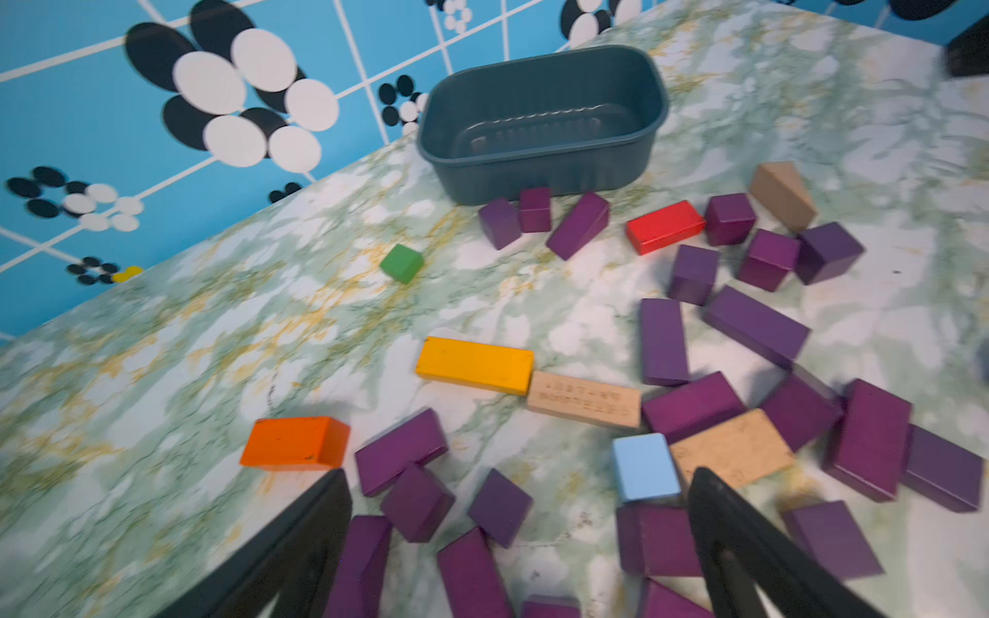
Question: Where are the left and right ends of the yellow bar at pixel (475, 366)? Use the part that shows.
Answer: (418, 356) and (532, 375)

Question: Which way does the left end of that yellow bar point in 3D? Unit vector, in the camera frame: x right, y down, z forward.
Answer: (-0.95, -0.11, 0.29)

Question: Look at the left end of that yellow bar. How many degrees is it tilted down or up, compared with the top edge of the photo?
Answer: 9° up.

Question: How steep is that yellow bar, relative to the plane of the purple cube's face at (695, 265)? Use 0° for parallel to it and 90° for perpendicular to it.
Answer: 0°.

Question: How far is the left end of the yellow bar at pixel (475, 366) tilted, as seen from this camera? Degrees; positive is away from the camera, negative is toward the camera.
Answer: 19

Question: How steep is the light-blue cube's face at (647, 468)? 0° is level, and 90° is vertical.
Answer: 2°.

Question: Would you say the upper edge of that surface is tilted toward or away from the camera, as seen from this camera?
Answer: Away.

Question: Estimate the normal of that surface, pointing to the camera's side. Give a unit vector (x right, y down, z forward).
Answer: (-0.22, -0.52, -0.82)

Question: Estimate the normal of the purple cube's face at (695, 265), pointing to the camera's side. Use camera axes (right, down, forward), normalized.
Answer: (-0.20, -0.48, -0.86)

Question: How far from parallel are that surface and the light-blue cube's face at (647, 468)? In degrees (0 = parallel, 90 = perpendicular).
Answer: 3°.

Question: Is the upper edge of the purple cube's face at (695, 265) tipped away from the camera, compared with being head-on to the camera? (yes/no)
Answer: Yes.

